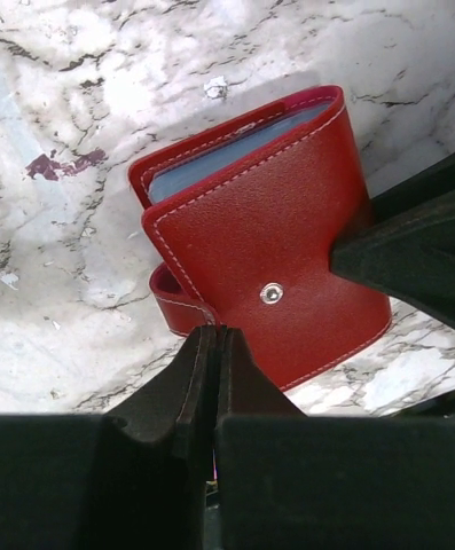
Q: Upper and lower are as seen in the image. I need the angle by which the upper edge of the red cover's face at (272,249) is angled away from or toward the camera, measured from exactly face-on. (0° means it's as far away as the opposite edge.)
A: toward by 30°
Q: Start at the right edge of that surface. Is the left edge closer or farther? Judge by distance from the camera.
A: closer
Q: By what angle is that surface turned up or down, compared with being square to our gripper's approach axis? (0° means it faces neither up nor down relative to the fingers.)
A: up by 17°
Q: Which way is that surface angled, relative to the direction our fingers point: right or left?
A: right
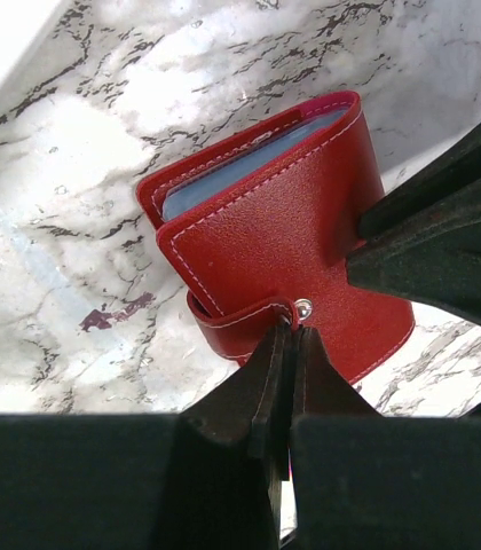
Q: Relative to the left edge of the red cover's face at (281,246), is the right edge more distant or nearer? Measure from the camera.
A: more distant
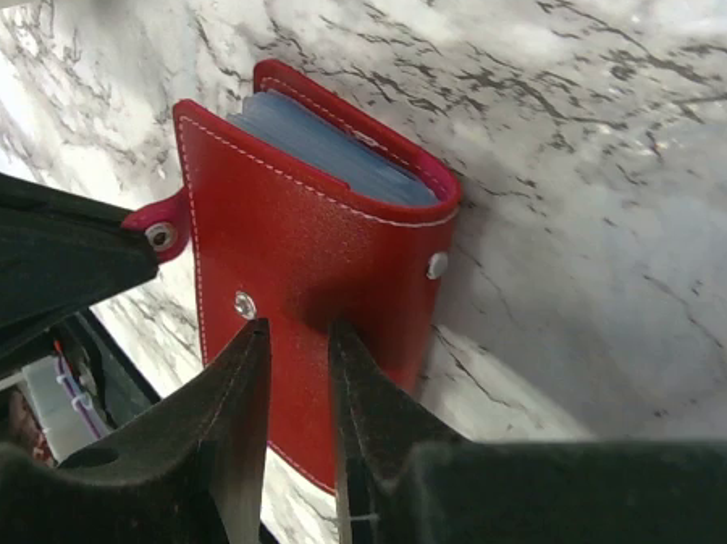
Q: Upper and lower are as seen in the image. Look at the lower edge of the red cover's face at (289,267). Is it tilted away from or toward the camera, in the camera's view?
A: away
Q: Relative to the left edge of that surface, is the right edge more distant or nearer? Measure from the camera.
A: nearer
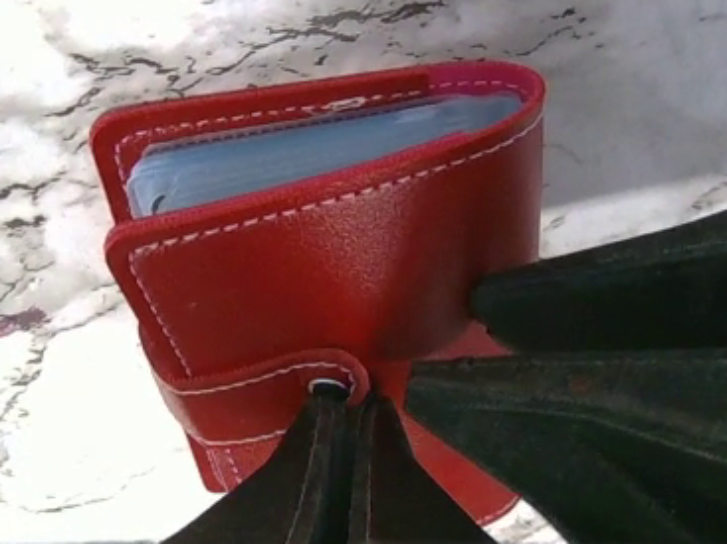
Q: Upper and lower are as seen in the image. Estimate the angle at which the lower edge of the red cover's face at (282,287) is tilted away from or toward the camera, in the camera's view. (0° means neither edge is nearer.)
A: away by 35°
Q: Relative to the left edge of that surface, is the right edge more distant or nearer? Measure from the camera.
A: more distant
